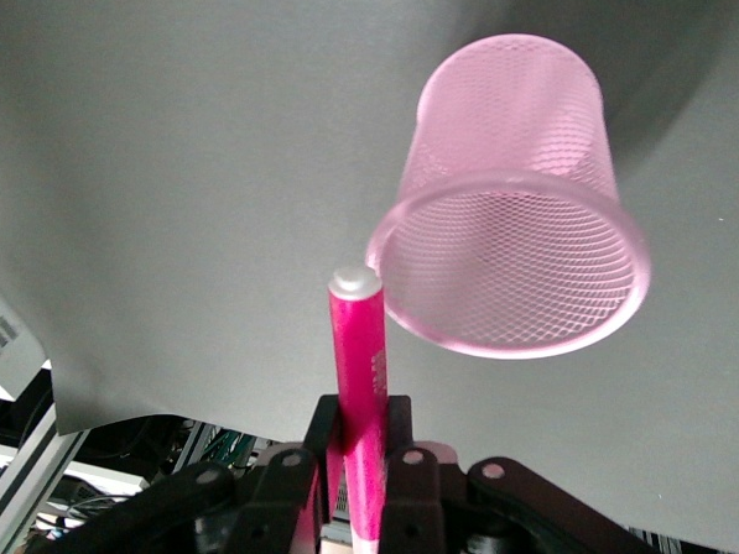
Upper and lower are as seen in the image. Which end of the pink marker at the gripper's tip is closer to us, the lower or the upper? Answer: Upper.
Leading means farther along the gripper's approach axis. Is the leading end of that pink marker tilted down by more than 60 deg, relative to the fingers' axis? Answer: Yes.
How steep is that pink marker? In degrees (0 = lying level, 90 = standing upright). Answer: 23 deg.
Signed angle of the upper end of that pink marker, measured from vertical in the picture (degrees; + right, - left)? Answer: -3
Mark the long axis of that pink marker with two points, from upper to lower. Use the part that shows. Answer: x=355, y=266 and x=370, y=553
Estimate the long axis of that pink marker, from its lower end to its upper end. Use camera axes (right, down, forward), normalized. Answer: [-0.03, -0.89, -0.46]
